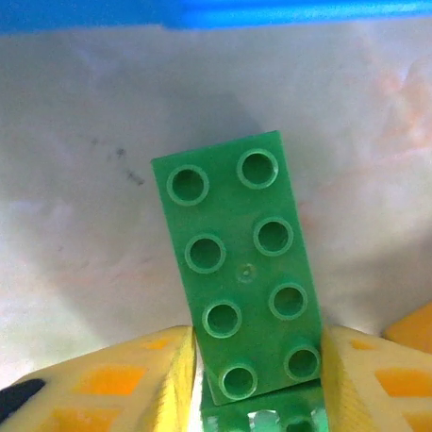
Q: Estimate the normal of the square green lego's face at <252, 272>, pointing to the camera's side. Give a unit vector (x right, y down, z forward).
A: x=-0.04, y=0.11, z=-0.99
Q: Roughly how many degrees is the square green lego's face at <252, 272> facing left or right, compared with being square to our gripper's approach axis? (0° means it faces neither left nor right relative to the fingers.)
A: Right by 5 degrees.
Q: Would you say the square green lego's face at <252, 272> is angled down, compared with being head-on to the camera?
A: Yes.
